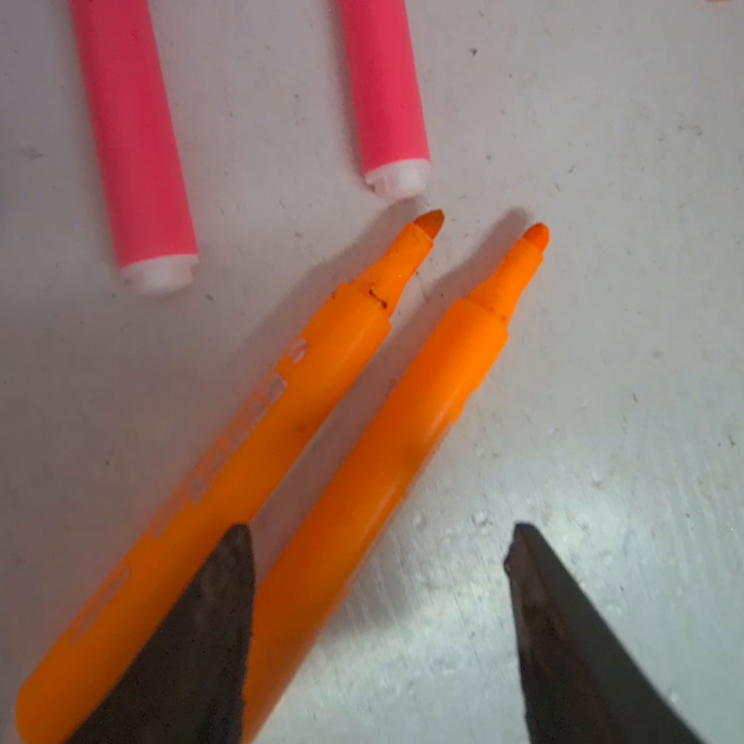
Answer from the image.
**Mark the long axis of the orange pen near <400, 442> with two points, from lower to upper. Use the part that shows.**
<222, 715> and <543, 225>

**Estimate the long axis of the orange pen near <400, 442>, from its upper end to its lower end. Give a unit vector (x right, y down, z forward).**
x=-0.60, y=0.80, z=-0.04

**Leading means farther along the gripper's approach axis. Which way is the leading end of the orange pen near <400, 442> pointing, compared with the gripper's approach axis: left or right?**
right

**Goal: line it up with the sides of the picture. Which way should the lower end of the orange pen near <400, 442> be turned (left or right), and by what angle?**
turn it 33 degrees right

